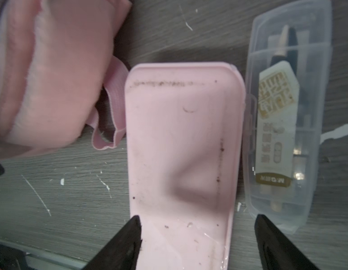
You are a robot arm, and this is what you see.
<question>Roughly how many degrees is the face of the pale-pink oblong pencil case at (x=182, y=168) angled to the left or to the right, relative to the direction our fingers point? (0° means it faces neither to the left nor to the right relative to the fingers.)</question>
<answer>19 deg left</answer>
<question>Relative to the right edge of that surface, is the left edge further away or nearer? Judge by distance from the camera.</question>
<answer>Further away</answer>
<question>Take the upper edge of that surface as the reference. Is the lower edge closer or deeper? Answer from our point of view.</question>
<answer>Deeper</answer>
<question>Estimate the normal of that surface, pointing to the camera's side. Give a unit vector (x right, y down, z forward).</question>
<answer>x=-0.46, y=0.16, z=-0.87</answer>
